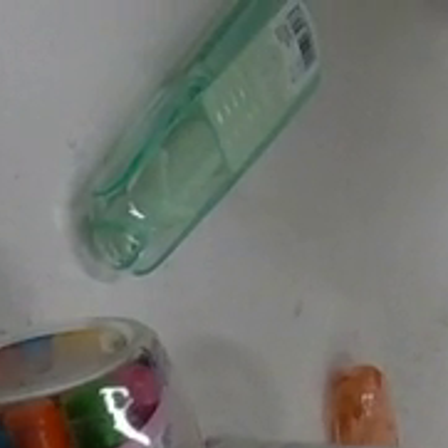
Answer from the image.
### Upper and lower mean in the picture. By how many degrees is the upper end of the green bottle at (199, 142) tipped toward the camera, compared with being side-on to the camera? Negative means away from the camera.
-43

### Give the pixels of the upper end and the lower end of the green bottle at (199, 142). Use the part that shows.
(320, 19) and (90, 253)

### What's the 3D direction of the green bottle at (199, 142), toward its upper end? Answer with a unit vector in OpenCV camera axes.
[0.53, -0.55, 0.64]

